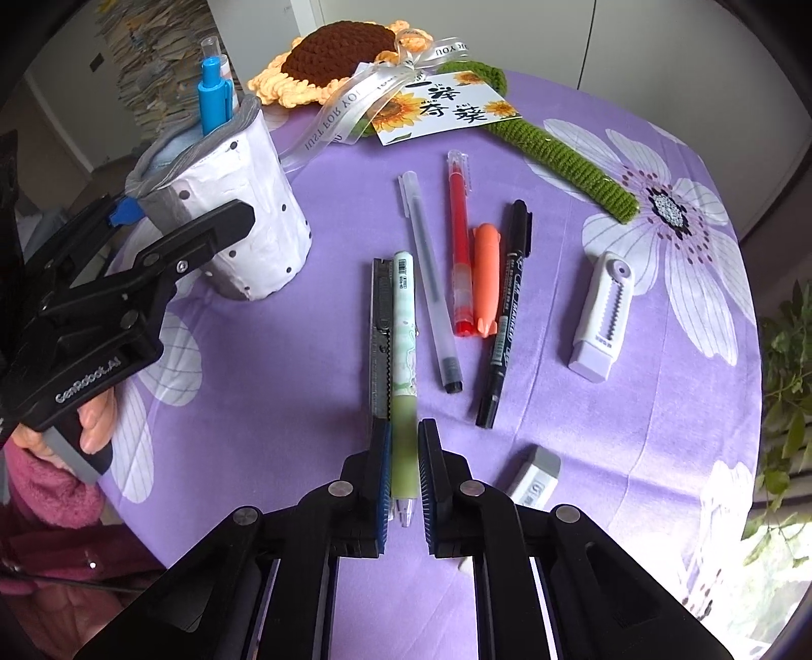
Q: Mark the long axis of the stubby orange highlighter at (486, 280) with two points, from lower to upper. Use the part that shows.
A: (484, 337) and (486, 223)
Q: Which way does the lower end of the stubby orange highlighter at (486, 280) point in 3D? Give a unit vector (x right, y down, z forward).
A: [-0.13, 0.92, -0.36]
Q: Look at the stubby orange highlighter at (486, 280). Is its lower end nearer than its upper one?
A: yes
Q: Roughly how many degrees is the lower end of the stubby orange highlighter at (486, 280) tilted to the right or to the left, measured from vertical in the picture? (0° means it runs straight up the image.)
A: left by 1°
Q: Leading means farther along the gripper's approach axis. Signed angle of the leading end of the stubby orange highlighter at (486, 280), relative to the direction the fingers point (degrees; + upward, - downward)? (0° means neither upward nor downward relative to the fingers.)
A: 57
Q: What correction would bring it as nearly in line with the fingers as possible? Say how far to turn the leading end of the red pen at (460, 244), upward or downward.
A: turn it down by 55°
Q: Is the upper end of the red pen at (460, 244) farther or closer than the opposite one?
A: farther
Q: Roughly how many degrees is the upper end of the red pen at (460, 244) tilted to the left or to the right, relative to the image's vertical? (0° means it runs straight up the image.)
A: left by 3°
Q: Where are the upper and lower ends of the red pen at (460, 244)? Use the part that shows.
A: (454, 152) and (463, 336)
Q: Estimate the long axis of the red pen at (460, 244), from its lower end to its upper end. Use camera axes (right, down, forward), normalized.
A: [0.06, -0.91, 0.40]
